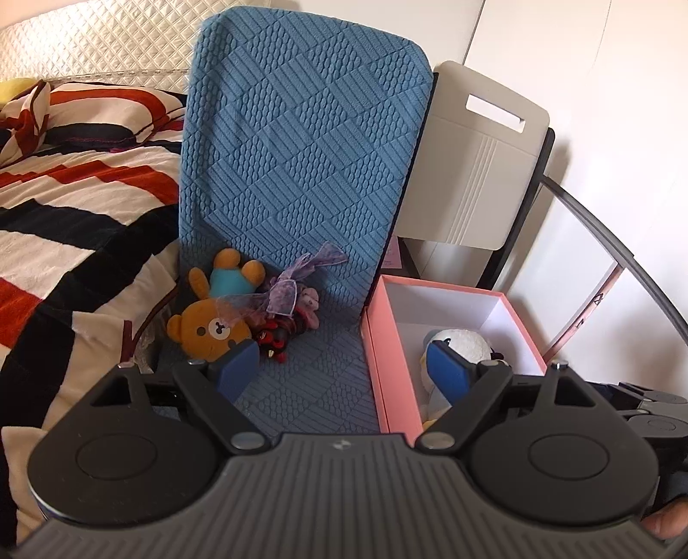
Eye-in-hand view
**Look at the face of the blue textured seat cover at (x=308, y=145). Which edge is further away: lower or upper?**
Lower

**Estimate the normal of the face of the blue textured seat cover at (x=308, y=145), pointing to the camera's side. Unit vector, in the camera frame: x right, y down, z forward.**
x=0.11, y=0.56, z=-0.82

